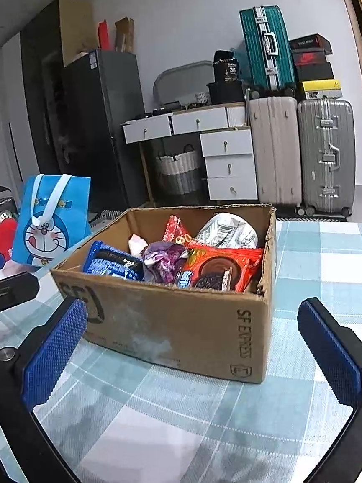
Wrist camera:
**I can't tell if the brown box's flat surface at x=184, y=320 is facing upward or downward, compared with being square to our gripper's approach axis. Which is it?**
Down.

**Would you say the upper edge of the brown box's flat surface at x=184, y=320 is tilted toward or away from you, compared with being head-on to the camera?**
Toward.

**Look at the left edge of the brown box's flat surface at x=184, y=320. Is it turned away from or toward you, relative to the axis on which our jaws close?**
Away.

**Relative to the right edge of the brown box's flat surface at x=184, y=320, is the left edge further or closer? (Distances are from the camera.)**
Further.

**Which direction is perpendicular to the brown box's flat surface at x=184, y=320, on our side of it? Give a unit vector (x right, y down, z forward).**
x=-0.39, y=0.46, z=-0.79

